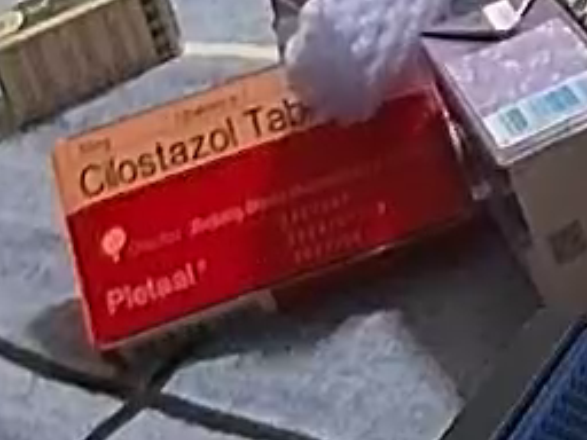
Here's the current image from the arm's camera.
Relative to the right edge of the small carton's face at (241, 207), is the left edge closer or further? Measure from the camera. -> Further
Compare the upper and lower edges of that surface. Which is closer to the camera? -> Lower
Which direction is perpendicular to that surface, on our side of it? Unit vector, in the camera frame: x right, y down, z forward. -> [-0.20, -0.37, -0.91]
